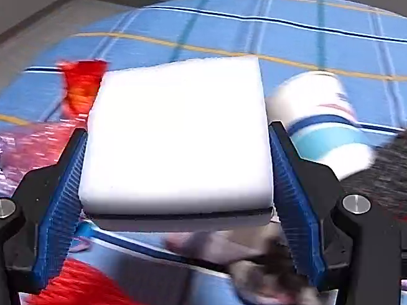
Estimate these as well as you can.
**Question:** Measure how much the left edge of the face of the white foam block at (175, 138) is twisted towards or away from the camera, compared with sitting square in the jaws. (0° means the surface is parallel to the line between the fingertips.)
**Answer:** 8 degrees away

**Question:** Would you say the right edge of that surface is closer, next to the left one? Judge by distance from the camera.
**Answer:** yes

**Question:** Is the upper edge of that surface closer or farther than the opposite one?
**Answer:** farther

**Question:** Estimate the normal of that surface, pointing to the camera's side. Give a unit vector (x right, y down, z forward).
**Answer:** (-0.08, -0.53, -0.85)

